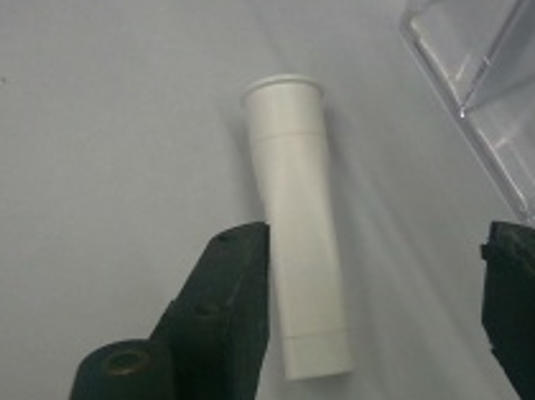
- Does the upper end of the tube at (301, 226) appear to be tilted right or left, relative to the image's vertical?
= Left.
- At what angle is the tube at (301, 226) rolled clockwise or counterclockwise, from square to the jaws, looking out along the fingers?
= 10 degrees counterclockwise.
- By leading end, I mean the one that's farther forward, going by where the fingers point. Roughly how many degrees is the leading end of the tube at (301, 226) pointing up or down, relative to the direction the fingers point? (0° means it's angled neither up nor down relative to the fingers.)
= 62 degrees up.
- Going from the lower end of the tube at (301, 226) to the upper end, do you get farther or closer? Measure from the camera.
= Farther.
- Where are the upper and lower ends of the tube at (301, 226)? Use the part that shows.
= (278, 75) and (323, 376)
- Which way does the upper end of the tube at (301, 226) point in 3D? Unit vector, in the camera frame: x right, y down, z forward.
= x=-0.13, y=-0.96, z=0.25
